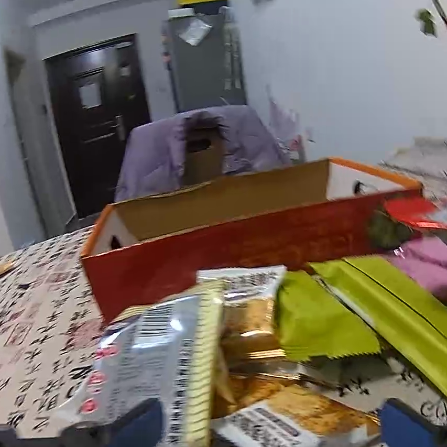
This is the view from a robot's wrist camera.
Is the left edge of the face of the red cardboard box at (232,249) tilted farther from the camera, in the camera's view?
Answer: no
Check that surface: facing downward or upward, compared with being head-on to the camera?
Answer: downward
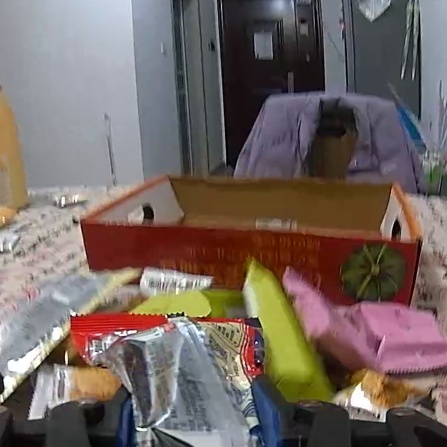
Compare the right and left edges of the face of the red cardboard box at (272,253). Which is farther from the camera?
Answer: the left edge
